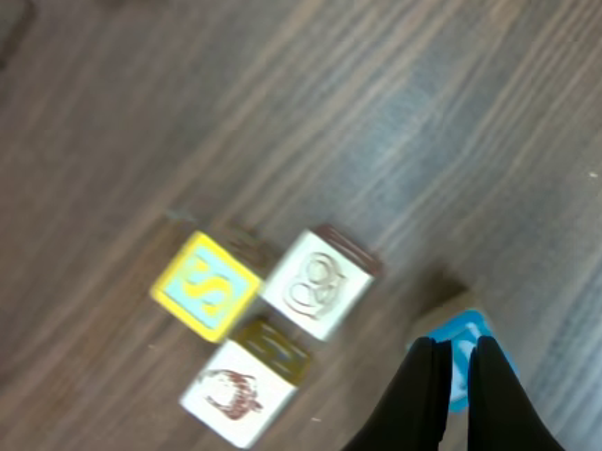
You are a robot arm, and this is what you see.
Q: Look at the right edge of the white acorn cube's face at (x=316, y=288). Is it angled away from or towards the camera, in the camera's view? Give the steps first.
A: Normal (right, down, forward): x=-0.29, y=0.06, z=-0.95
Result: Towards.
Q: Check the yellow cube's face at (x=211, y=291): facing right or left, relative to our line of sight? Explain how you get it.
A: Normal (right, down, forward): x=-0.30, y=0.06, z=-0.95
Result: Left.
